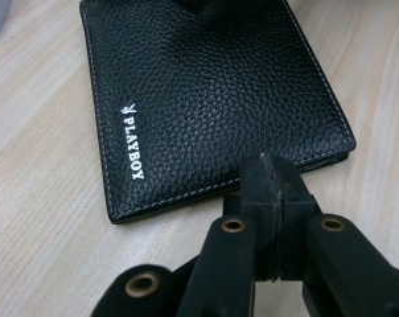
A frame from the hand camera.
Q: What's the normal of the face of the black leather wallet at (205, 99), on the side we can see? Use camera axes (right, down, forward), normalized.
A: [-0.15, -0.39, -0.91]
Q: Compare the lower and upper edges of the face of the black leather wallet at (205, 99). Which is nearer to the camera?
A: lower
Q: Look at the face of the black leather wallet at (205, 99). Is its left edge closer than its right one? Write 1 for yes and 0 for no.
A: 0
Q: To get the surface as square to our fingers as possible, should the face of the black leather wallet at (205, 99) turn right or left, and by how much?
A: turn it 1 degree right
